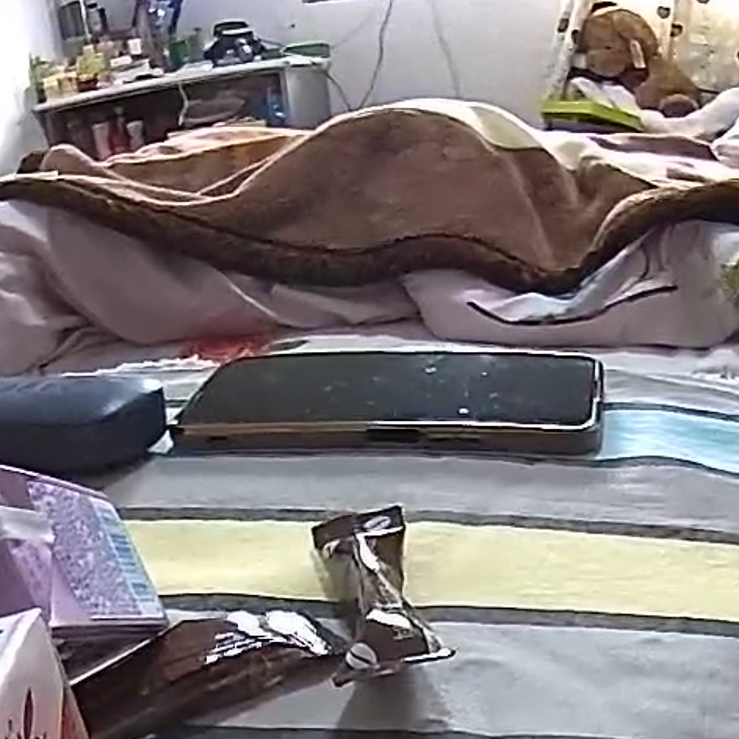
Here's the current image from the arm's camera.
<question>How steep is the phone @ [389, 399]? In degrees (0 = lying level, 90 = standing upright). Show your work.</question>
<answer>Ends: right [605, 406]; left [173, 407]
Axis, left to right (right, down, forward): [0.97, -0.02, -0.24]
Up: [-0.10, -0.94, -0.32]
Result: 0°</answer>
